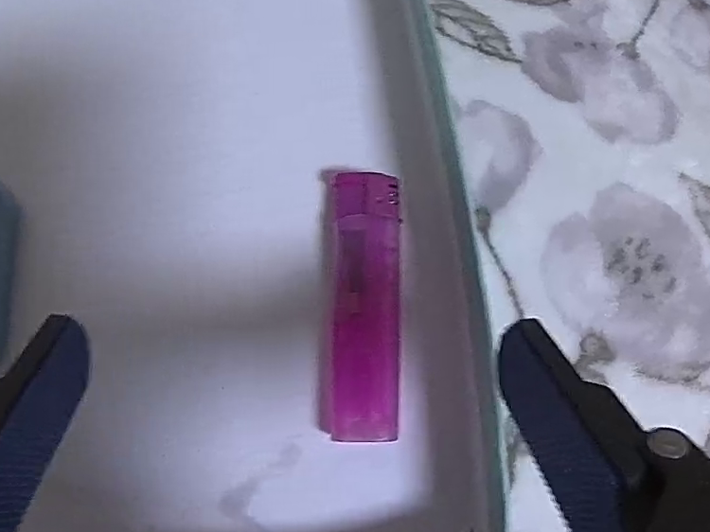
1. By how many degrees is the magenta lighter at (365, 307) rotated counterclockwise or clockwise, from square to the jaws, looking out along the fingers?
CW by 3 deg
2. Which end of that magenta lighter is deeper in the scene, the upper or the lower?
upper
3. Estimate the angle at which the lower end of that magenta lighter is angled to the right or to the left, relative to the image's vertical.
left by 1 deg
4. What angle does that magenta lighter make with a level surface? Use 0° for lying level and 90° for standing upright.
1 deg
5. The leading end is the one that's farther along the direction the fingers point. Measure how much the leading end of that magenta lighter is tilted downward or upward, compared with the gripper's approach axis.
up by 53 deg
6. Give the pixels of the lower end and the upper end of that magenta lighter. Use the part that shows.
(361, 442) and (365, 171)
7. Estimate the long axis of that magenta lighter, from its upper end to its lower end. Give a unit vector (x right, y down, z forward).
x=-0.01, y=0.98, z=-0.21
